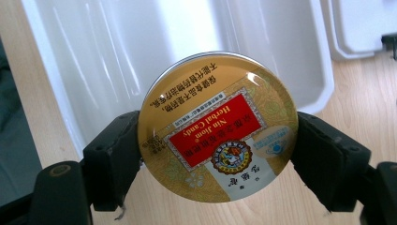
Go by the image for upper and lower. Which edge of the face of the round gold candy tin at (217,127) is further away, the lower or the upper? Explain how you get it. Normal (right, down, forward): (0.02, 0.26, -0.96)
Result: The lower edge
